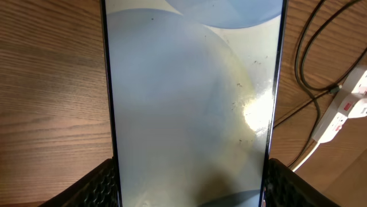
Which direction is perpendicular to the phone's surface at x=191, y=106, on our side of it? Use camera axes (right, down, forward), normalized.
[0.02, 0.27, -0.96]
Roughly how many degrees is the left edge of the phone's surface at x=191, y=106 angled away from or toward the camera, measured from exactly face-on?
4 deg toward
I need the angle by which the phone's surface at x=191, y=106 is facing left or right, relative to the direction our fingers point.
1 deg right
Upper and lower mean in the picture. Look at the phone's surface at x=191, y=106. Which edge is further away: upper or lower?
lower
